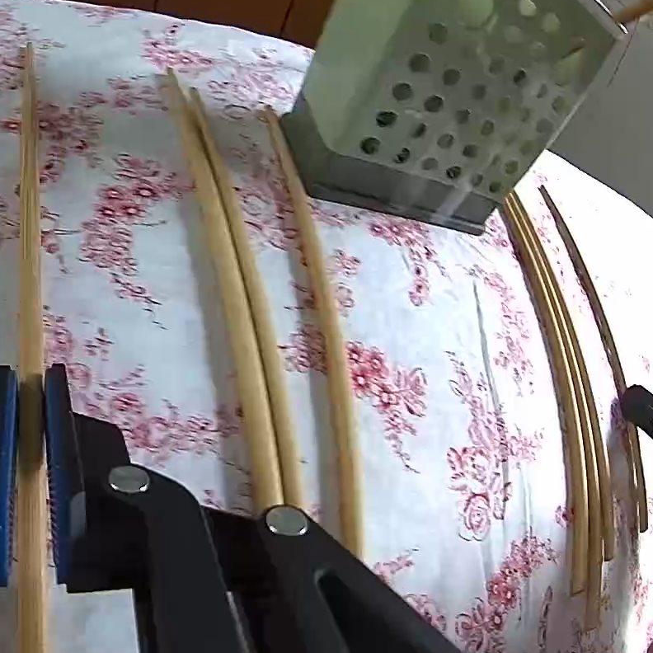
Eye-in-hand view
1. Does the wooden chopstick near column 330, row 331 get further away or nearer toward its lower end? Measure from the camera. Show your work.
Ends: lower column 352, row 560; upper column 268, row 107
Axis, upper to lower (right, down, forward): (0.19, 0.86, -0.48)
Result: nearer
